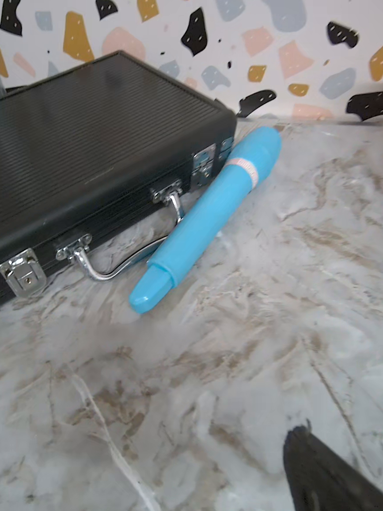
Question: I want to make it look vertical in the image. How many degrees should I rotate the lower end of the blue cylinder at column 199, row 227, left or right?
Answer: turn it right by 38 deg

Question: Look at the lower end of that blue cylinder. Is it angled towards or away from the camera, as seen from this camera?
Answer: towards the camera

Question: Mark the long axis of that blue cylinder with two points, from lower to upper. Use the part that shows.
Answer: column 134, row 310 and column 275, row 130

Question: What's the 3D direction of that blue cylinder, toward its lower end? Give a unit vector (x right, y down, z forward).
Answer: [-0.54, 0.68, -0.50]

